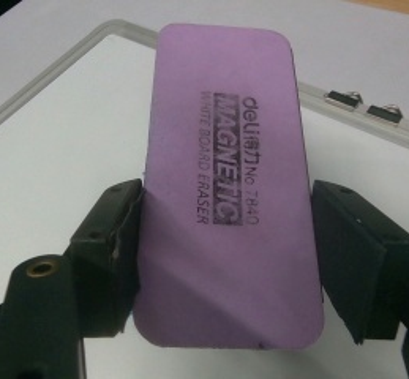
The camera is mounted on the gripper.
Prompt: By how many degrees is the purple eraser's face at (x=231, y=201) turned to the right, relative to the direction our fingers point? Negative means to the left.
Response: 0

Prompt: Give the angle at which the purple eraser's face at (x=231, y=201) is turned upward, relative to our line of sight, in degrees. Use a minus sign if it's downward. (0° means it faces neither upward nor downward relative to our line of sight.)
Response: 18

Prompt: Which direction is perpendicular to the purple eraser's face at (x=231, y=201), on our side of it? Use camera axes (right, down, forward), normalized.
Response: (0.05, -0.33, -0.94)

